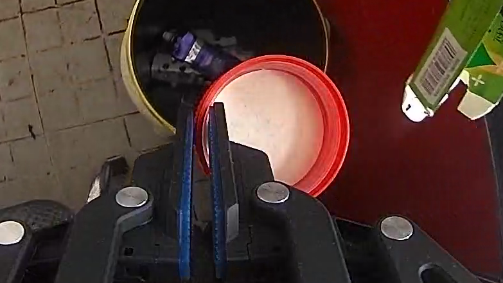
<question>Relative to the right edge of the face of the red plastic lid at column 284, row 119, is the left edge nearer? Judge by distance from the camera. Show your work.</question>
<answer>Normal (right, down, forward): x=0.20, y=0.10, z=-0.97
Result: Yep</answer>
